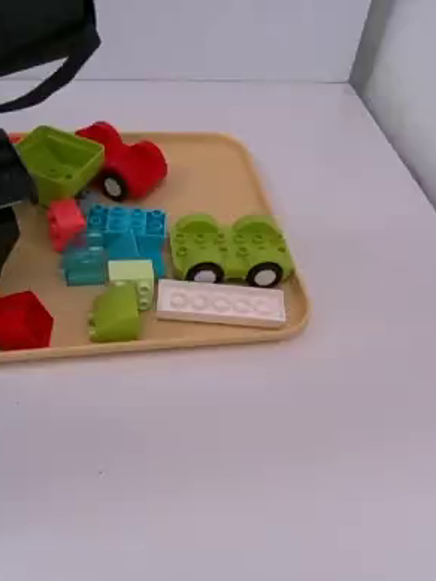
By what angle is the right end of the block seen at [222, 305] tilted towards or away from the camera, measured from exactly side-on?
away by 5°
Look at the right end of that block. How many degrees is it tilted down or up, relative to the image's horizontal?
down by 5°
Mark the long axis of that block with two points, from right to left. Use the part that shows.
[287, 311] and [157, 299]
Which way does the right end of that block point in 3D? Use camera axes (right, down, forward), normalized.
[0.99, 0.09, 0.08]
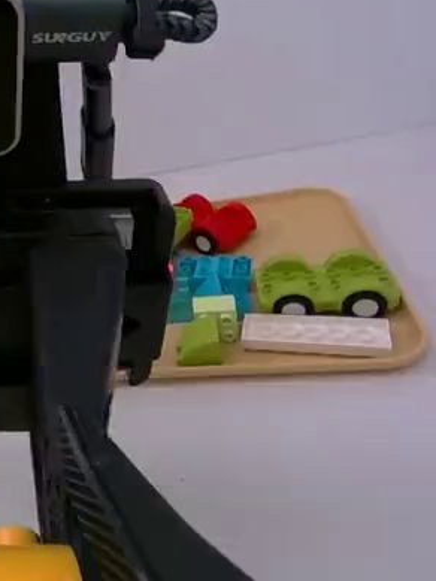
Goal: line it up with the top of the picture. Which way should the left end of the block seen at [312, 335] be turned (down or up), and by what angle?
turn it down by 2°
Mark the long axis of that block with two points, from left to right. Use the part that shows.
[242, 332] and [391, 338]
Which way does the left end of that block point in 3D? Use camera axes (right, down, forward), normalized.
[-0.99, 0.01, 0.12]
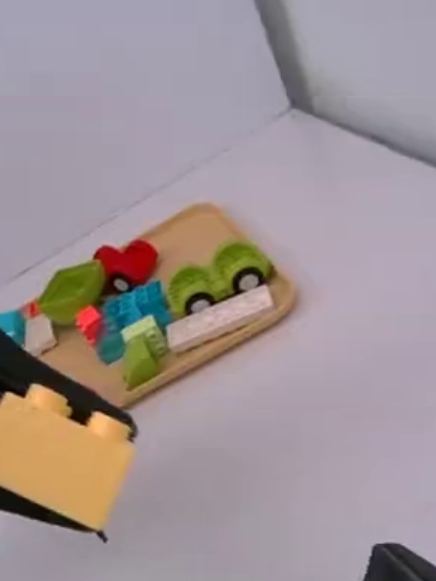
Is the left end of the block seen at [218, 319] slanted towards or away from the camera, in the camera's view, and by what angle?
away by 7°
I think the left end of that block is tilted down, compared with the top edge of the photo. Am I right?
yes
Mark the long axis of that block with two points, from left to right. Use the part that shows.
[166, 342] and [272, 296]
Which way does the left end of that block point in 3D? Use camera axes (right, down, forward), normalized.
[-0.91, 0.40, 0.10]
